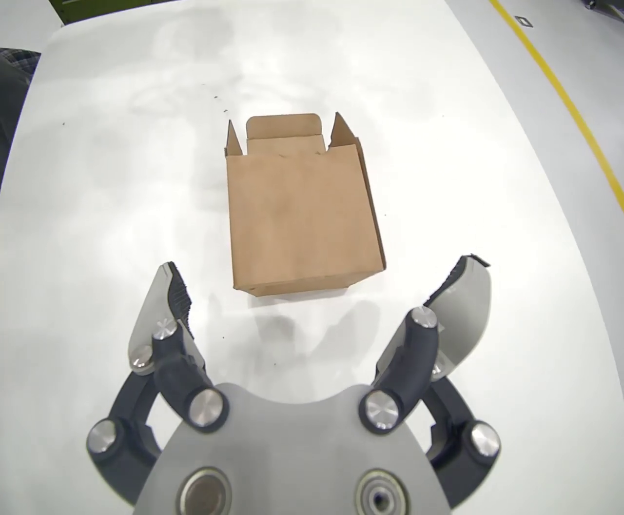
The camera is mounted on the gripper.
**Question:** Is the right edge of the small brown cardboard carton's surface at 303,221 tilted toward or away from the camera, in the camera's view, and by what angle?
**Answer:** 1 degree away from the camera

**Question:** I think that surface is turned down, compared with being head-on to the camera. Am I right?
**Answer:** no

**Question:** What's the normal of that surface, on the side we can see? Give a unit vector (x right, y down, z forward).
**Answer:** x=0.05, y=-0.21, z=-0.98

